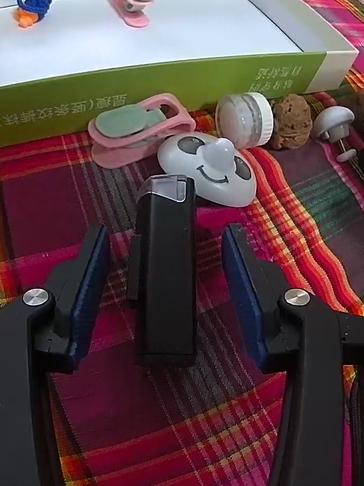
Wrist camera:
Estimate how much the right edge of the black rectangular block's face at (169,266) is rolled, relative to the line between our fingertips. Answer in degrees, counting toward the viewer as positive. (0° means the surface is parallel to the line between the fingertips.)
-4

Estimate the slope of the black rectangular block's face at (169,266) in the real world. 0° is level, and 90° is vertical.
6°.

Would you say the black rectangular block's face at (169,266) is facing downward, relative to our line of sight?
Nope.

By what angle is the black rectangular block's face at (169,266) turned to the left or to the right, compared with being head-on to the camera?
6° right.

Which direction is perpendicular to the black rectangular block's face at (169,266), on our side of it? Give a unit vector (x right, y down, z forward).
[0.13, -0.31, -0.94]

